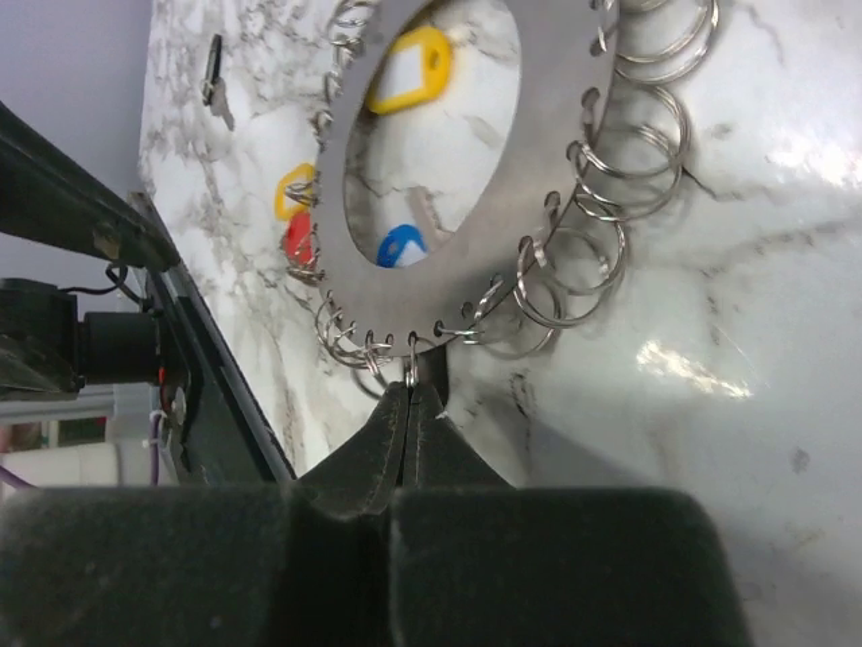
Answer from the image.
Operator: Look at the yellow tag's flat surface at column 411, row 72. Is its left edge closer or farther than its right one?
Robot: farther
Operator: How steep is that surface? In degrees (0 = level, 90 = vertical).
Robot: 3°
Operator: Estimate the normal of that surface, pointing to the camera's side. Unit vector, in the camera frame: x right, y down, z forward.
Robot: (-0.76, 0.04, -0.65)
